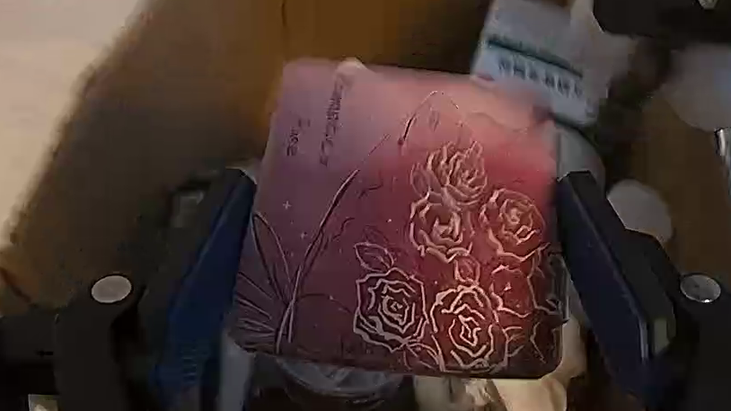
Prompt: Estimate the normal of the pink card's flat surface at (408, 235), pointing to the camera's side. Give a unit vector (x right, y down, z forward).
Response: [-0.07, -0.29, -0.96]

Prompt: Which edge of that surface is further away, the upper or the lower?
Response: upper

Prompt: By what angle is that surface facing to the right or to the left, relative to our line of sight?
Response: 0°

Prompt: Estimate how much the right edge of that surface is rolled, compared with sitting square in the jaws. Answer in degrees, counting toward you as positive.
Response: 1

